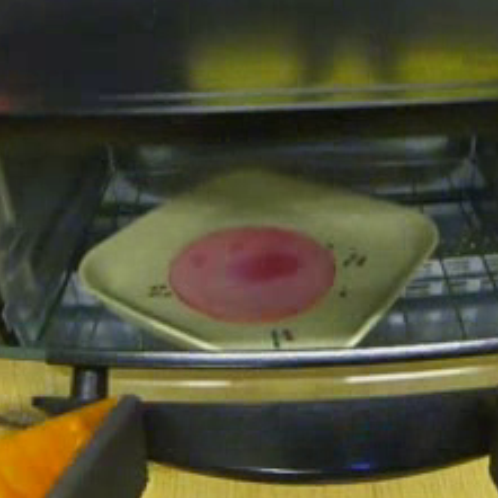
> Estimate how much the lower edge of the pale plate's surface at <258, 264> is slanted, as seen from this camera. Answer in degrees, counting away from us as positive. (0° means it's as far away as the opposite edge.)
-44
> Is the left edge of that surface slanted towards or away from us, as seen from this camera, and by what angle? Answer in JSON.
{"direction": "away", "degrees": 3}
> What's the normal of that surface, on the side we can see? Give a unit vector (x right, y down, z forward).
(-0.05, -0.71, -0.70)
